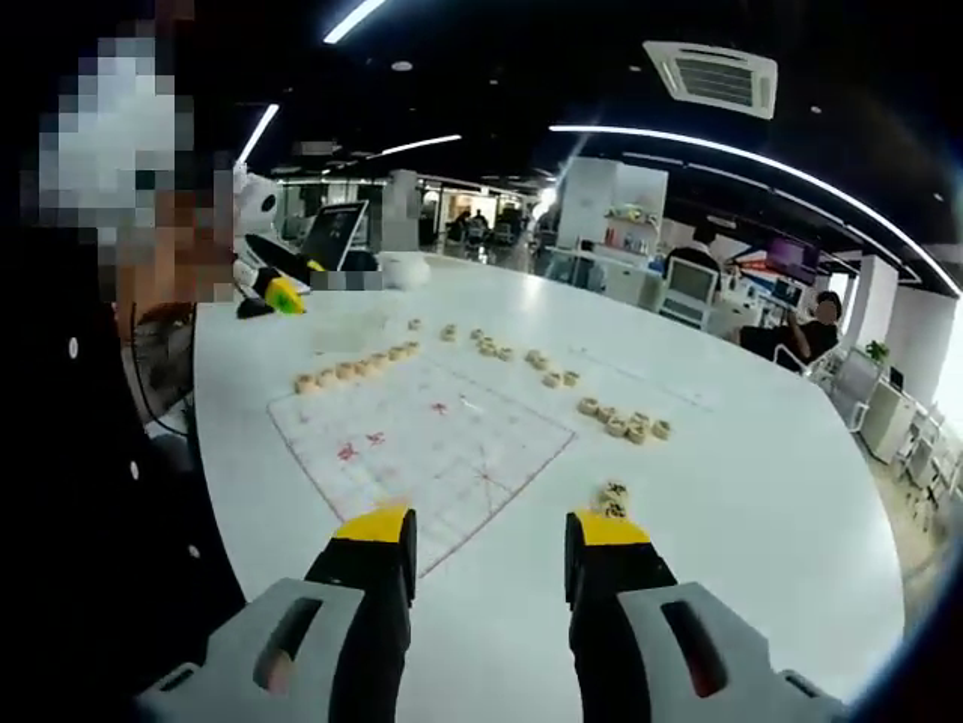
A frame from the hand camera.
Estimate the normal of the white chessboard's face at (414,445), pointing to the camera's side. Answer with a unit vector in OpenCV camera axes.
(0.10, -0.90, -0.43)
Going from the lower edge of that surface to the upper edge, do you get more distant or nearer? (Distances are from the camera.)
More distant
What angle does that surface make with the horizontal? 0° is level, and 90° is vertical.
0 deg
